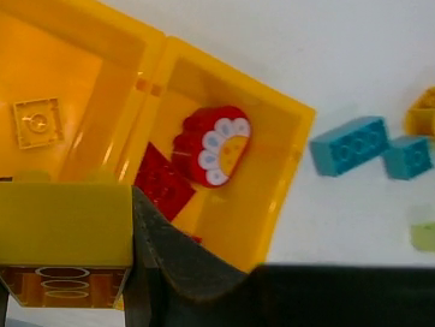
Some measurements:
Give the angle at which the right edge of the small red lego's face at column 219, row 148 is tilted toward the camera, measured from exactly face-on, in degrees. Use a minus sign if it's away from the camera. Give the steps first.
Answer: Normal (right, down, forward): x=0.49, y=0.10, z=-0.86
Result: -30
